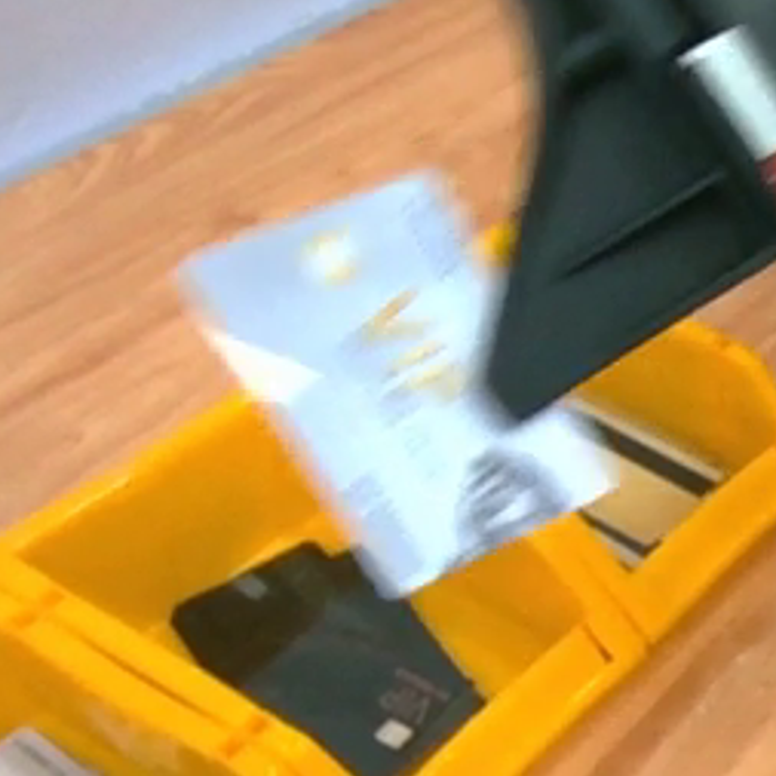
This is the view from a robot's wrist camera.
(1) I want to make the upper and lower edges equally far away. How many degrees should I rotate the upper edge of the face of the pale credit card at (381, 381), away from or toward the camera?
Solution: Turn it 5 deg toward the camera
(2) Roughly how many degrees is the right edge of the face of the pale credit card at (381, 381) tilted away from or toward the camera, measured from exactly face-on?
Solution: 2 deg away from the camera
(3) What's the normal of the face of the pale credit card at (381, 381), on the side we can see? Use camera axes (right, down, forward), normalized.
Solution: [0.04, -0.08, -1.00]
